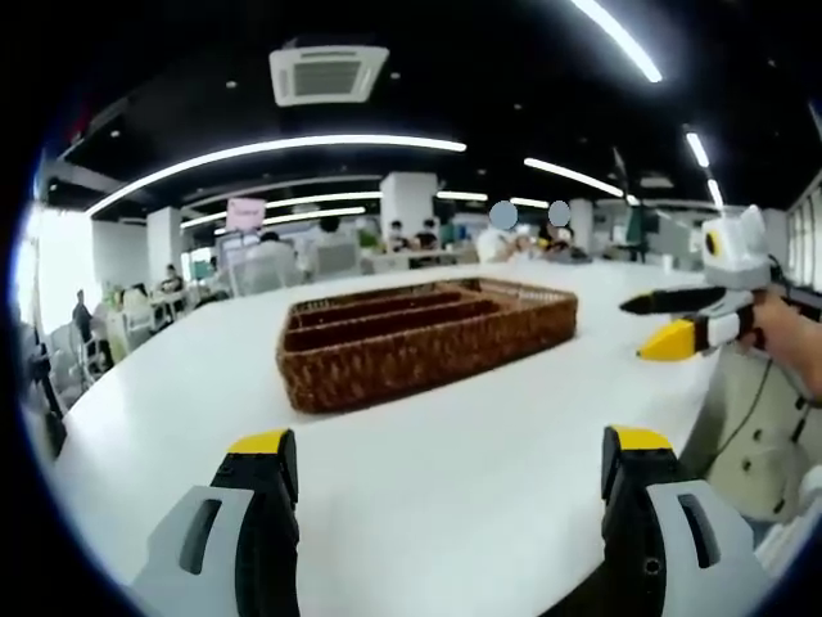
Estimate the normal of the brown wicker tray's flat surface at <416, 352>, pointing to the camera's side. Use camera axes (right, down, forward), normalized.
x=0.36, y=0.15, z=-0.92

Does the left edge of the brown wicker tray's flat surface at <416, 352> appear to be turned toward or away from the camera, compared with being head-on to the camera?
Toward the camera.

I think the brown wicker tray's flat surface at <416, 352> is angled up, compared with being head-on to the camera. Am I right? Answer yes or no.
No.

